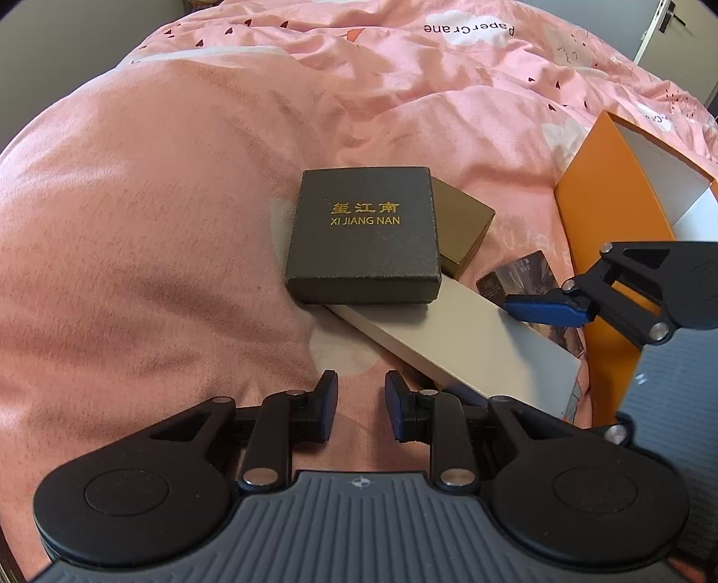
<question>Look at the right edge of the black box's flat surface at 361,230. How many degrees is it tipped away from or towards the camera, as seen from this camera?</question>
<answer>towards by 3°</answer>
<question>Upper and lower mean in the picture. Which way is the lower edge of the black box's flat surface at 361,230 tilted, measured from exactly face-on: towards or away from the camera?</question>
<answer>towards</answer>
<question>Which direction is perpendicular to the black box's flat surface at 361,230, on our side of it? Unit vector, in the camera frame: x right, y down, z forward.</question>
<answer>x=-0.05, y=-0.42, z=-0.91</answer>
